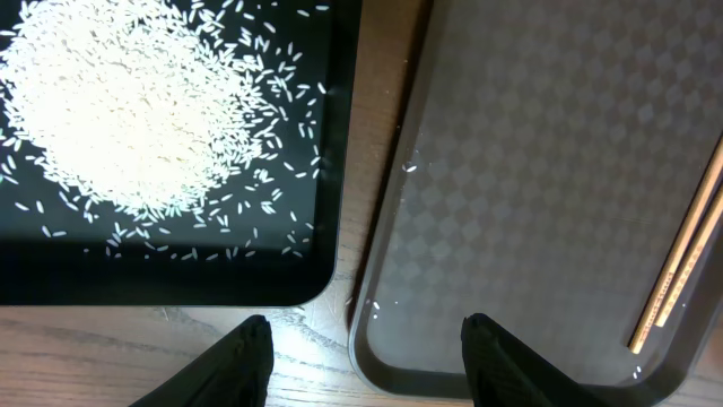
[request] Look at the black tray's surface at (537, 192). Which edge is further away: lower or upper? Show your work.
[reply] Normal (right, down, forward): [0.18, 0.22, -0.96]
Result: Lower
